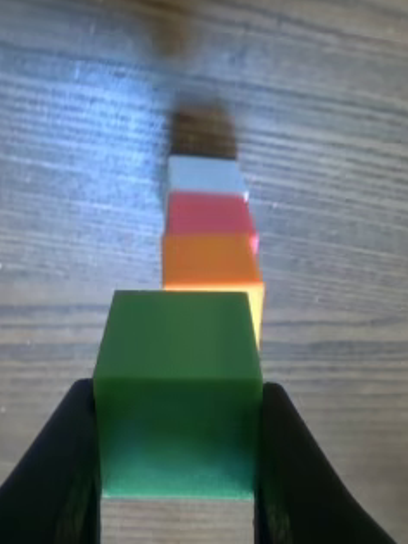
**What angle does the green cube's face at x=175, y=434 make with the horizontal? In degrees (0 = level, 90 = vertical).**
13 degrees

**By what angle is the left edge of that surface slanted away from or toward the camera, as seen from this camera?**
3 degrees away from the camera

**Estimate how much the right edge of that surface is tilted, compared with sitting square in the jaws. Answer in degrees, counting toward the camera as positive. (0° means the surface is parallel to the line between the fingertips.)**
1

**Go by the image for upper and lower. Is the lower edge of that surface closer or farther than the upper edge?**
Farther

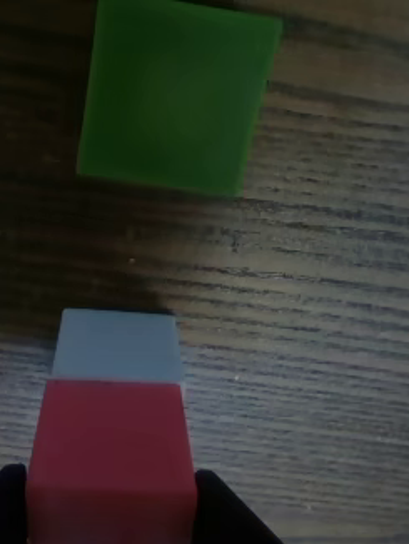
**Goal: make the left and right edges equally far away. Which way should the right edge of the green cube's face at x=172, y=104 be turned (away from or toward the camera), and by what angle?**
Turn it 6 degrees toward the camera

